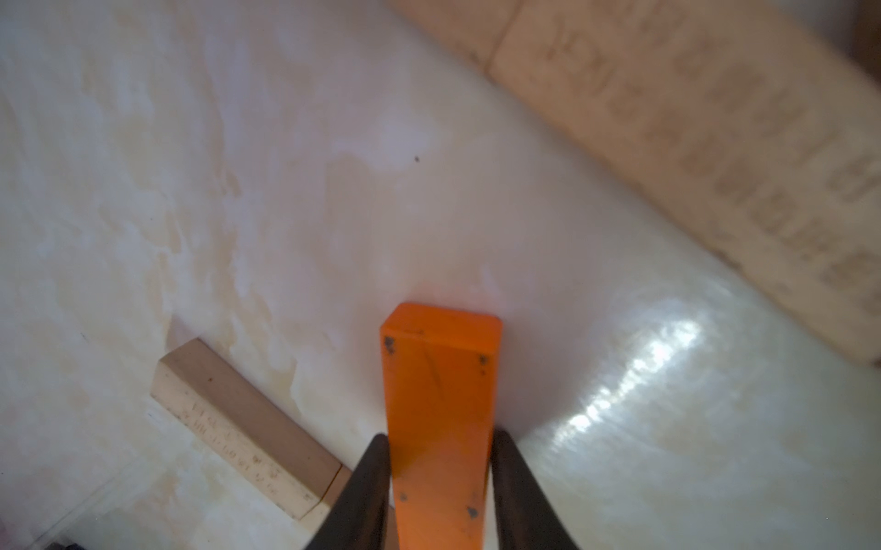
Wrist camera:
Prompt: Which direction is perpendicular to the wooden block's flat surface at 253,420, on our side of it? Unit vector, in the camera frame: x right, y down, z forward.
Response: (0.56, -0.63, -0.54)

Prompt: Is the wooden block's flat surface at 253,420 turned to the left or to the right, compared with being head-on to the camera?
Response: to the right

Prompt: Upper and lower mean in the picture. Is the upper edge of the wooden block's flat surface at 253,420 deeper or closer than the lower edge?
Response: deeper

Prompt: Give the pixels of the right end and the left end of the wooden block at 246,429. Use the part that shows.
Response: 322,497 and 165,355

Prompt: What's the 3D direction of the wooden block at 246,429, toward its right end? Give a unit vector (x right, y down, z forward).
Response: (0.76, 0.65, 0.03)

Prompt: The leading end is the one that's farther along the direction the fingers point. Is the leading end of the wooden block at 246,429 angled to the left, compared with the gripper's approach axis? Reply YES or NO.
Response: YES

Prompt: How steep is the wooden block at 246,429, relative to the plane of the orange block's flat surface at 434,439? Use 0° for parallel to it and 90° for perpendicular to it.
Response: 2°

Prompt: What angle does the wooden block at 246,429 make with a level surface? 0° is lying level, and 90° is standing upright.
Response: 1°

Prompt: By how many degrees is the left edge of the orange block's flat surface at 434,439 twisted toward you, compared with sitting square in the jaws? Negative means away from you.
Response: -14

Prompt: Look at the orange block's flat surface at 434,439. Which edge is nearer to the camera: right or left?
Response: the right edge

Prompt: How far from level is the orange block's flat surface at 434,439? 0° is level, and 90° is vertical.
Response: 2°

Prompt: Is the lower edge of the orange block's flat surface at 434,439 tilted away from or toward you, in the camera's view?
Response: away from me

